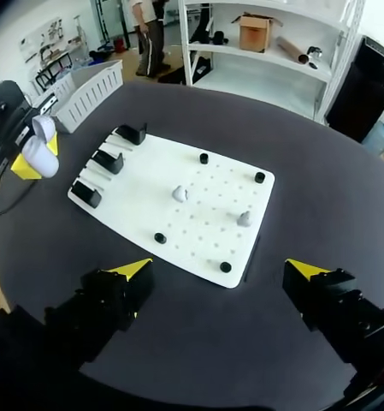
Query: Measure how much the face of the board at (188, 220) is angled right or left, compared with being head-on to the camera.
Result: 9 degrees left
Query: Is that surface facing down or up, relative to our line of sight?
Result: Up
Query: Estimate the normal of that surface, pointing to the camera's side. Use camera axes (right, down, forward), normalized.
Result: [-0.13, -0.40, -0.91]
